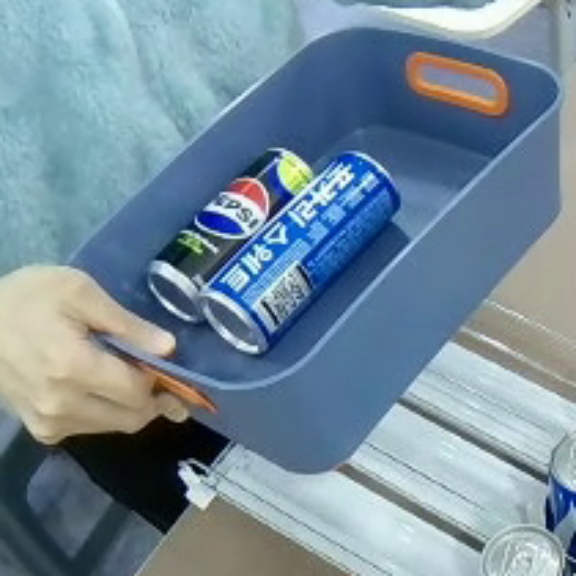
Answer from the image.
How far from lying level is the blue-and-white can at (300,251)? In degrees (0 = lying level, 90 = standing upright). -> 0°
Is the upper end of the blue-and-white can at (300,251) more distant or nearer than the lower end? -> more distant
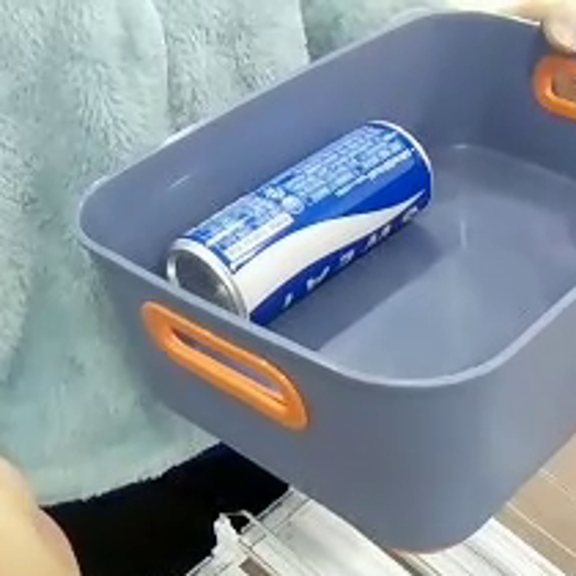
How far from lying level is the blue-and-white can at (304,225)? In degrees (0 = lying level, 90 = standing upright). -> 2°
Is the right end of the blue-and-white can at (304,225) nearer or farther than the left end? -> farther
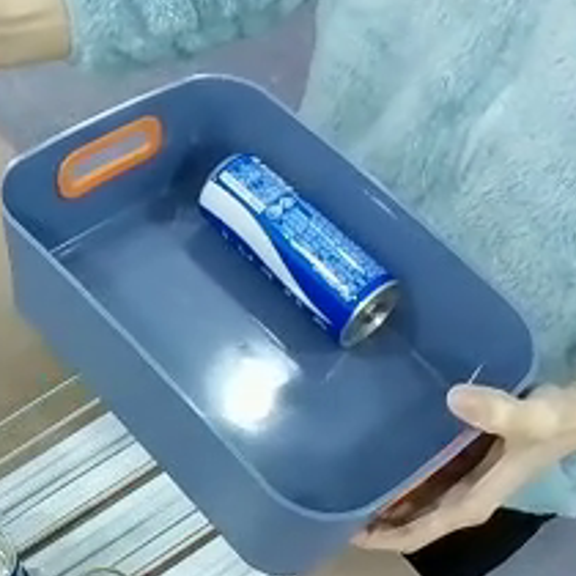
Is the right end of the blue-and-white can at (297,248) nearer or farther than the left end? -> nearer
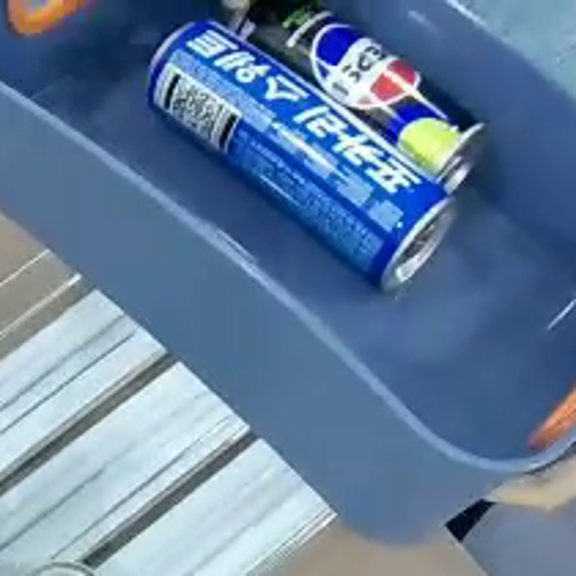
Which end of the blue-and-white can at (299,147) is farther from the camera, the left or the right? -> the left end
